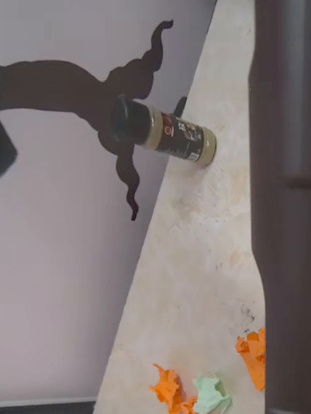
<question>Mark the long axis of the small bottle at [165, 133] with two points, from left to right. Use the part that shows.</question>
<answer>[111, 113] and [215, 151]</answer>
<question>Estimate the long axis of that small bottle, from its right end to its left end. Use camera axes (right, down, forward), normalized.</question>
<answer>[-0.91, -0.15, -0.39]</answer>
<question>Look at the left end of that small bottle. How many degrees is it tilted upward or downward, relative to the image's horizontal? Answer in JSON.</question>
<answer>{"direction": "up", "degrees": 20}</answer>
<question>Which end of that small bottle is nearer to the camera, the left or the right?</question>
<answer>The left end.</answer>
